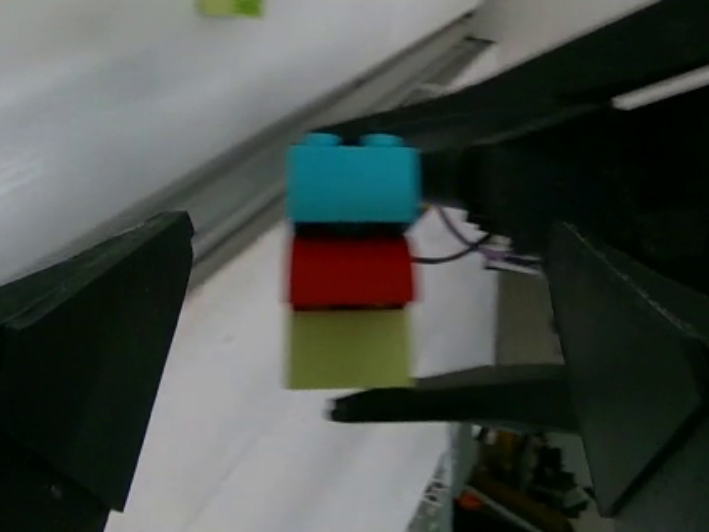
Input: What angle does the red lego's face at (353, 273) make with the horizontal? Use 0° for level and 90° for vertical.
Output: 67 degrees
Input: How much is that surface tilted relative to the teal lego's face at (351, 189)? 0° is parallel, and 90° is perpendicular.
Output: 13 degrees
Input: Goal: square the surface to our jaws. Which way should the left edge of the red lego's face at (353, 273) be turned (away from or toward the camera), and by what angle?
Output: turn it 3 degrees away from the camera
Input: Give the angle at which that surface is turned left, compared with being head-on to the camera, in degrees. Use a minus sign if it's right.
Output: 0
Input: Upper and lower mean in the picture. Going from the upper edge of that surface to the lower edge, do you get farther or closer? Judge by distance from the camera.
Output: closer
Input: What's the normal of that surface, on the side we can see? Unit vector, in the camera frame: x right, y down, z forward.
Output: [0.00, -0.21, -0.98]
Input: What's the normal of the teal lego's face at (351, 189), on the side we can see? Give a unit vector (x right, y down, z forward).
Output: [-0.05, 0.01, -1.00]
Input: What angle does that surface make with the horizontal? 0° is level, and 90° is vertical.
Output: 67 degrees
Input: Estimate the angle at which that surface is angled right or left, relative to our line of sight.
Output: 3 degrees left
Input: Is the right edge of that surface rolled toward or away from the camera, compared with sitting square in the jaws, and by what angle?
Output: 1 degree away
